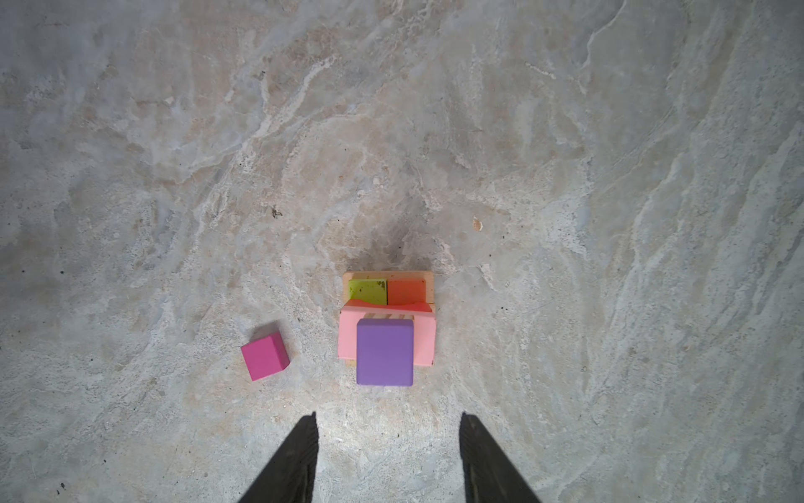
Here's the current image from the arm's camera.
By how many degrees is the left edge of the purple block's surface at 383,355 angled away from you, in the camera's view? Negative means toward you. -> 4
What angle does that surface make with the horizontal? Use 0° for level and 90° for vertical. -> 1 deg
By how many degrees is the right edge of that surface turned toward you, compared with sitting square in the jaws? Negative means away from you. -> 3
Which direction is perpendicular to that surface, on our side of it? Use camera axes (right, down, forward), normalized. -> x=0.00, y=-0.02, z=-1.00
